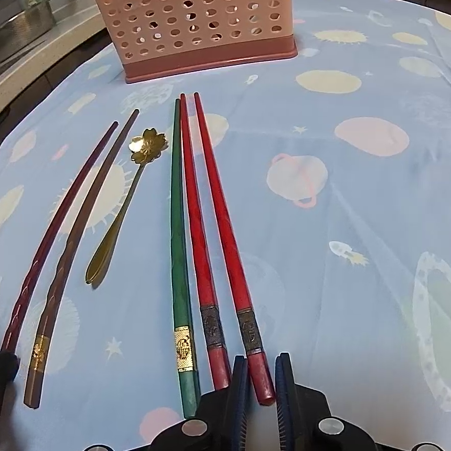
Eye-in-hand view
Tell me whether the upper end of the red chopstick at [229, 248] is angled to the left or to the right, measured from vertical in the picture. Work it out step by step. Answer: Ends: upper [196, 92]; lower [268, 405]
Result: To the left.
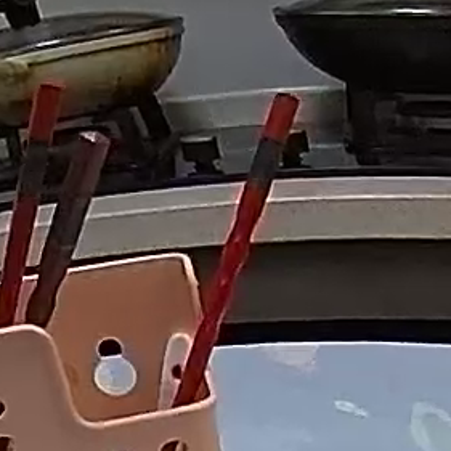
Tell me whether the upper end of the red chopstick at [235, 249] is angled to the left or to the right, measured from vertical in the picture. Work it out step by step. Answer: Ends: upper [289, 93]; lower [179, 408]
Result: To the right.
